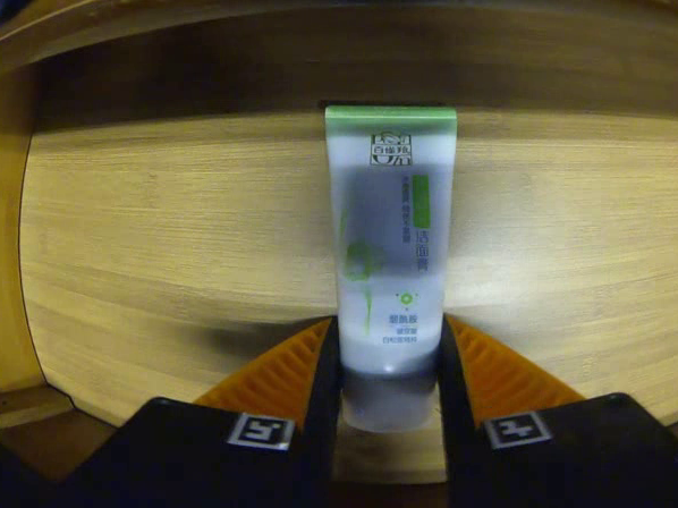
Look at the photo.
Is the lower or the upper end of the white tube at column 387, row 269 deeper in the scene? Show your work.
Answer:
Ends: upper column 384, row 106; lower column 392, row 430
Axis, lower to upper (right, down, forward): [-0.04, -0.96, -0.29]
Result: The lower end
